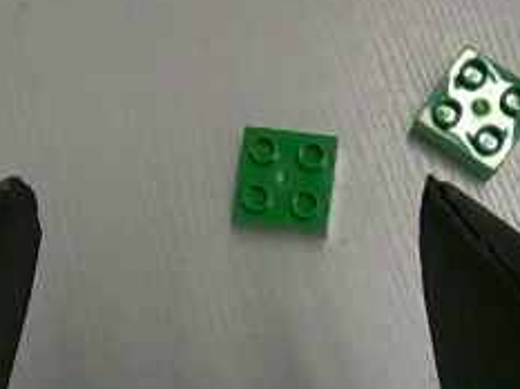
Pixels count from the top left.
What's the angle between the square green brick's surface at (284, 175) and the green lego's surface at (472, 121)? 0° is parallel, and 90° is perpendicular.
3 degrees
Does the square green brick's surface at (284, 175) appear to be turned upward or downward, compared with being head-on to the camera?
up
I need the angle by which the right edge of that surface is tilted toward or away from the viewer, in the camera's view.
toward by 5 degrees
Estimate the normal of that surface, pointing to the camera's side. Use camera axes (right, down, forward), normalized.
x=-0.12, y=-0.15, z=-0.98
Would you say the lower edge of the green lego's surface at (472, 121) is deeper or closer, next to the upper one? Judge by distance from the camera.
closer
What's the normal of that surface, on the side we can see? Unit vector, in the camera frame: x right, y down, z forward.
x=-0.14, y=-0.10, z=-0.99
